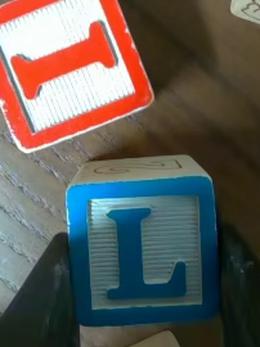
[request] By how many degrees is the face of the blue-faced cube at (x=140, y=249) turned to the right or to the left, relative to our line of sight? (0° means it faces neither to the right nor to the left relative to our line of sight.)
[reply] right by 2°
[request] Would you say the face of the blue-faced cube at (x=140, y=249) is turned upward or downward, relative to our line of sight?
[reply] down
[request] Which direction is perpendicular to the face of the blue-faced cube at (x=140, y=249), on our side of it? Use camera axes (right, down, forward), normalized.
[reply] (0.01, 0.12, -0.99)
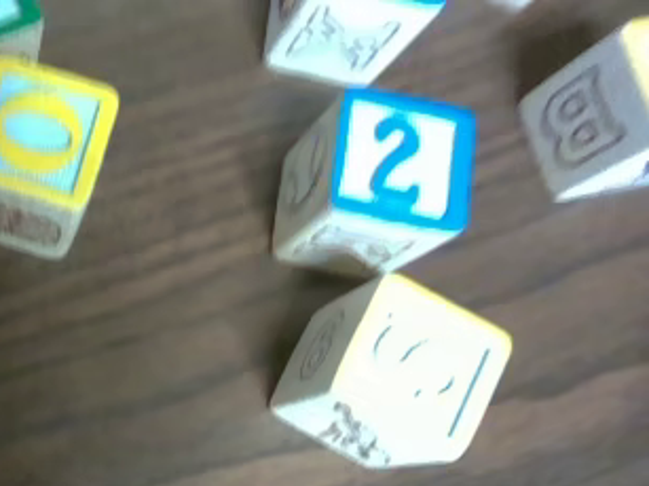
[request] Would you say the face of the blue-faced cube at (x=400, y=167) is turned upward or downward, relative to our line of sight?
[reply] up
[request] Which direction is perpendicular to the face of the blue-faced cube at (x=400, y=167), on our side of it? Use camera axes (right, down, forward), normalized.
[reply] (0.43, -0.33, -0.84)
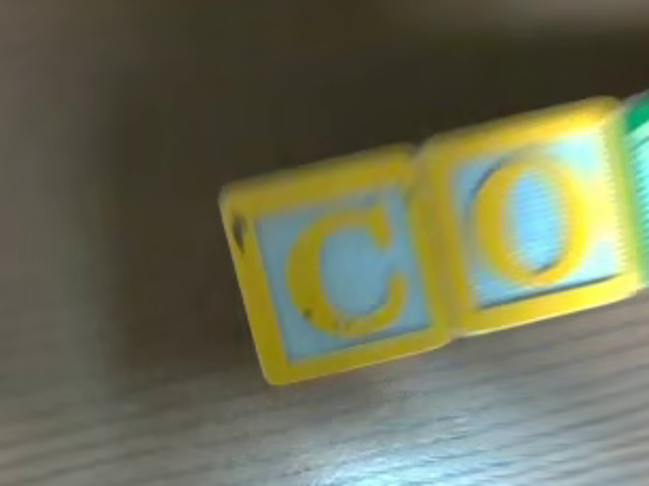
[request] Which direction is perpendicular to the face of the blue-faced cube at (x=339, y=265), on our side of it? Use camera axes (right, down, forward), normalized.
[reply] (0.01, -0.01, -1.00)
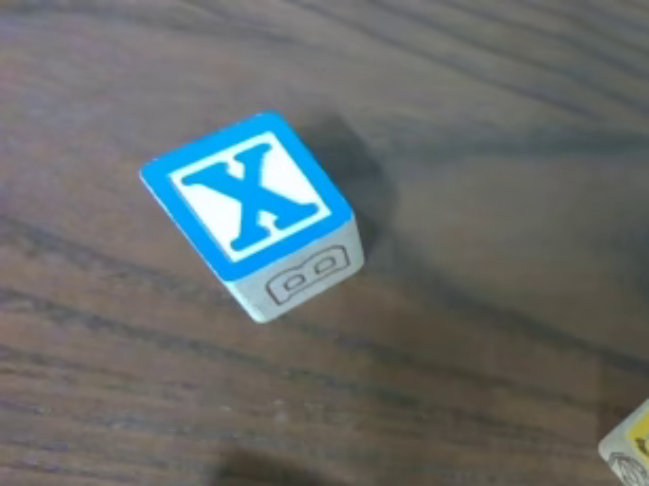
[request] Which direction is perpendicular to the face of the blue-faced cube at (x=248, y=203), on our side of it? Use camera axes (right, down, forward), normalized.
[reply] (-0.10, -0.36, -0.93)
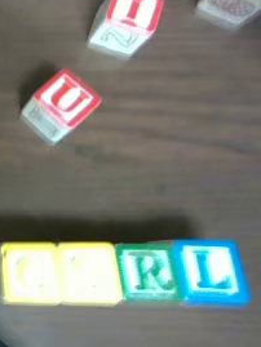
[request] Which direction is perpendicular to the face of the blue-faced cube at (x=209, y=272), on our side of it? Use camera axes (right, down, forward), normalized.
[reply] (0.44, -0.21, -0.87)
